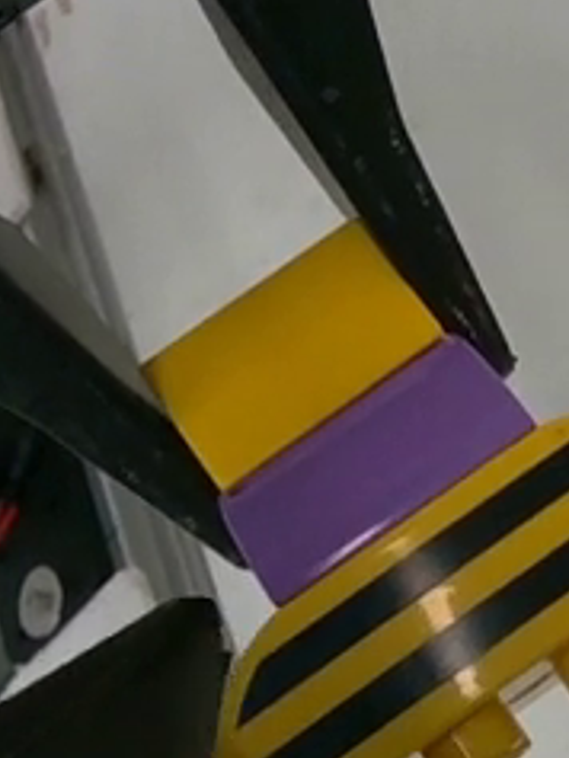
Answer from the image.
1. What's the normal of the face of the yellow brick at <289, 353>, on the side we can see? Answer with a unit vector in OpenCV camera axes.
x=-0.29, y=-0.38, z=-0.88
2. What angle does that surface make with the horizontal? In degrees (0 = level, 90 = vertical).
31°.
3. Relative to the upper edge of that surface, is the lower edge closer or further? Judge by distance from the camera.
Closer.
